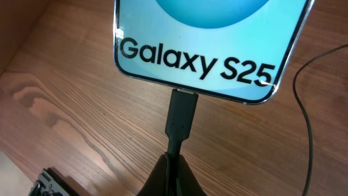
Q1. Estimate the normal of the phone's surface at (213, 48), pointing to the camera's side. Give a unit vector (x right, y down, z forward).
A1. [-0.16, 0.35, -0.92]

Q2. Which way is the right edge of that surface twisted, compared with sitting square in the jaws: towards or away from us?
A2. towards

